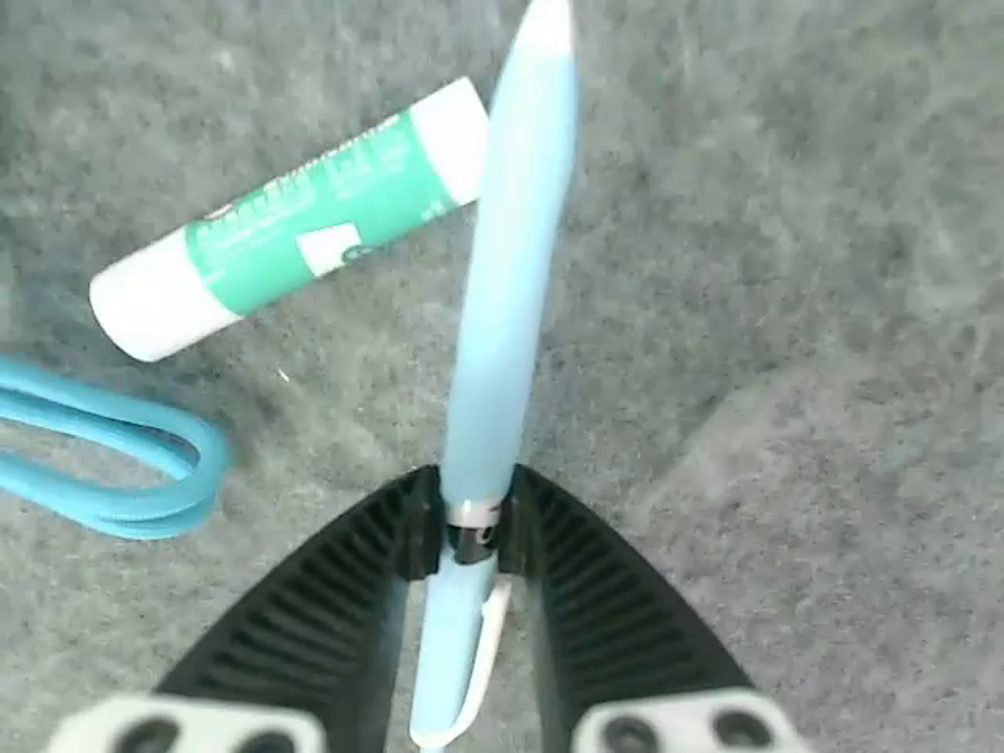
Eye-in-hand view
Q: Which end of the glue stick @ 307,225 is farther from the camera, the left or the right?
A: The left end
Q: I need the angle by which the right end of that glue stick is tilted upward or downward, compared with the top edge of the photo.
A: Upward by 27 degrees
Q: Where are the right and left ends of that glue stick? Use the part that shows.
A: 493,128 and 103,330
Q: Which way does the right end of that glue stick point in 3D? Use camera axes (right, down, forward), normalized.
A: [0.89, -0.43, -0.13]
